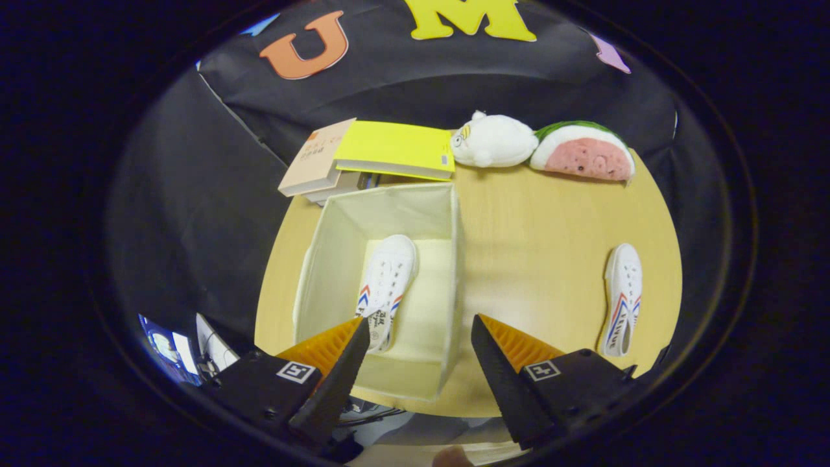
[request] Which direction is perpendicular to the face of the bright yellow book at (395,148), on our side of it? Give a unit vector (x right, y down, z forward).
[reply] (0.16, -0.37, -0.92)
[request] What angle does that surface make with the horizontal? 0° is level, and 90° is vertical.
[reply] 24 degrees
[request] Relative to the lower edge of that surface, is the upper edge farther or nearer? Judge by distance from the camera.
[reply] farther
